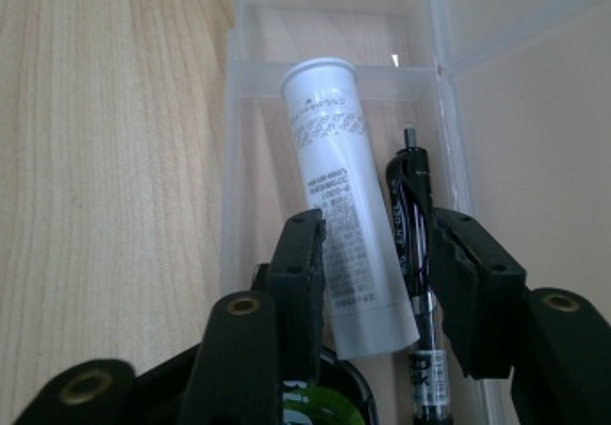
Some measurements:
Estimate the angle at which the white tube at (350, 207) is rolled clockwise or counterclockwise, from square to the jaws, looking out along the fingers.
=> counterclockwise by 15°
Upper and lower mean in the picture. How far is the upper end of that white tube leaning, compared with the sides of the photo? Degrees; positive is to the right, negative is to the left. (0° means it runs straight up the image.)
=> -14
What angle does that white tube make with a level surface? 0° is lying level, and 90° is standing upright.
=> 4°
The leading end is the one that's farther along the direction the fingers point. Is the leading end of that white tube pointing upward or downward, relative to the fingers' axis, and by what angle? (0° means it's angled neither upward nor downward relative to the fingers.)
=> upward by 63°
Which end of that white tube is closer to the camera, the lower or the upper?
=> the lower end
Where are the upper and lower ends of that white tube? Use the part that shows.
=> (314, 60) and (386, 353)
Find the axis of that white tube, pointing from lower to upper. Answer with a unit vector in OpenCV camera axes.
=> (-0.22, -0.96, 0.18)
